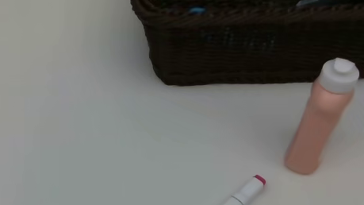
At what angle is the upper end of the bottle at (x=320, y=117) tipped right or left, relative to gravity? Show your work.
Ends: upper (x=344, y=59); lower (x=298, y=172)
Axis, lower to upper (right, down, forward): [0.12, -0.82, -0.56]
Up: [0.09, -0.71, -0.70]
Result: 3° left
